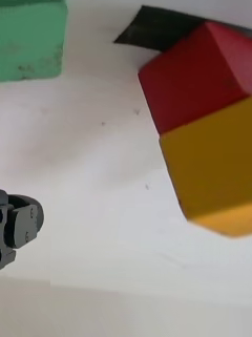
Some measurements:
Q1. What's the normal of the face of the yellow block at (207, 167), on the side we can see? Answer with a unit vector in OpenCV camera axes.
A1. (-0.66, -0.20, -0.73)

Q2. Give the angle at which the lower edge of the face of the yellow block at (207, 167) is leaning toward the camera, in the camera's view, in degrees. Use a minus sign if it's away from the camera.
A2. 13

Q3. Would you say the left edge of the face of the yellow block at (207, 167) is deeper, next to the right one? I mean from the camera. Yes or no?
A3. Yes.

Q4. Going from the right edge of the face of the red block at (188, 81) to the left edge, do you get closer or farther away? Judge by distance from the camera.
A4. Farther away.

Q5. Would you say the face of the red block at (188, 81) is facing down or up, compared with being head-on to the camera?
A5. Up.

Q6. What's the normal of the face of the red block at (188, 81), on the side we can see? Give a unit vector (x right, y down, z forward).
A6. (-0.72, -0.16, -0.68)

